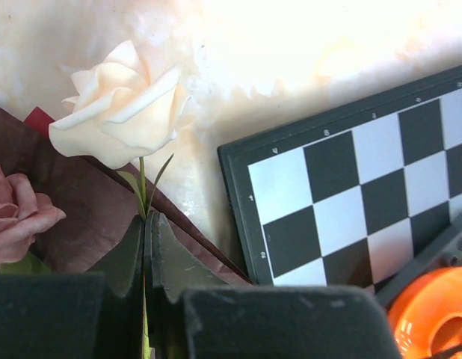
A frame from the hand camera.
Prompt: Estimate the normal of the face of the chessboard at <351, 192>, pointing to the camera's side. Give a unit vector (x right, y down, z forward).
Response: x=0.48, y=0.15, z=-0.86

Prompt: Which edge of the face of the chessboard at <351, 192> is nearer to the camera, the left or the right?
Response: Left.

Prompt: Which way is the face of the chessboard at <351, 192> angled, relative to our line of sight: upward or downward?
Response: Down.

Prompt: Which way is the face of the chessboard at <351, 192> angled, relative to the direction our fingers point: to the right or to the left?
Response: Right.

